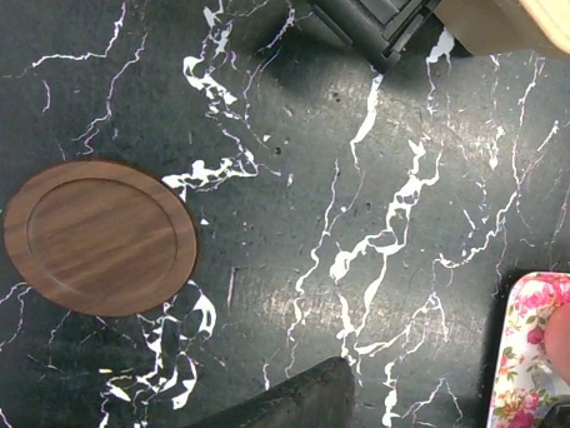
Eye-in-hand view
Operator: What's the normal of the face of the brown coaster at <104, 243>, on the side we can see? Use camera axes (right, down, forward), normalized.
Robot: (0.05, 0.12, -0.99)
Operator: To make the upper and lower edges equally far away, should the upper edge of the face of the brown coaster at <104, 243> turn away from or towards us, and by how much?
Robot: Turn it away from us by 11 degrees.
